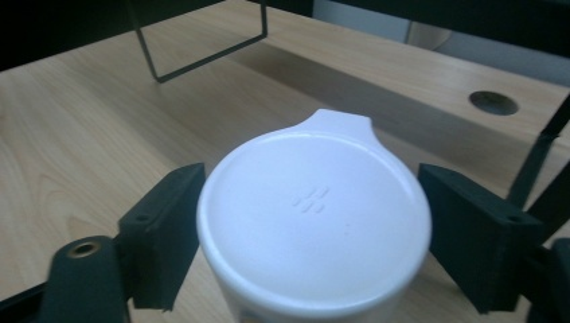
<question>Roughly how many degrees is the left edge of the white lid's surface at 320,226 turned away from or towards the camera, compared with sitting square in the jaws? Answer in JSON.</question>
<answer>{"direction": "away", "degrees": 2}</answer>
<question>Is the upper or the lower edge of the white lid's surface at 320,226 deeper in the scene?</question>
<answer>the upper edge</answer>
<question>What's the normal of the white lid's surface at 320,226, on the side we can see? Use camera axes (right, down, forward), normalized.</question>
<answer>(-0.02, -0.68, -0.74)</answer>
